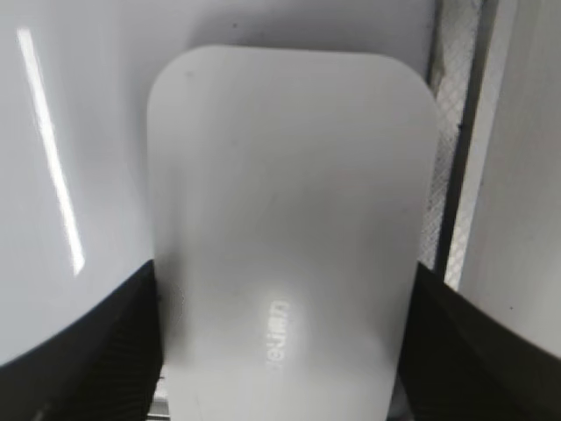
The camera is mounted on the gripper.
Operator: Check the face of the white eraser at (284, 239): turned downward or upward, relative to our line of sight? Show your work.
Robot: Normal (right, down, forward): (-0.04, 0.36, -0.93)
Result: down
